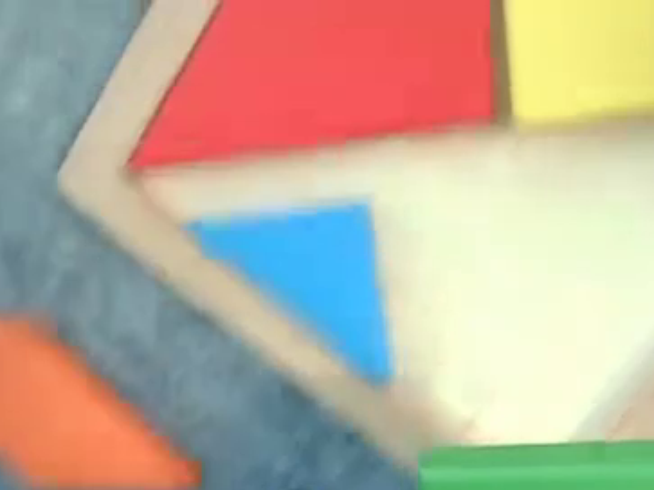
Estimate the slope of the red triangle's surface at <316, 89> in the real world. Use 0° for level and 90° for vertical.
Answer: 2°.
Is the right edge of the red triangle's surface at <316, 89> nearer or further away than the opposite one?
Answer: Nearer.
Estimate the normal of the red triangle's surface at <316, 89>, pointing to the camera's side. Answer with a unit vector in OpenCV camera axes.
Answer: (-0.28, 0.06, -0.96)
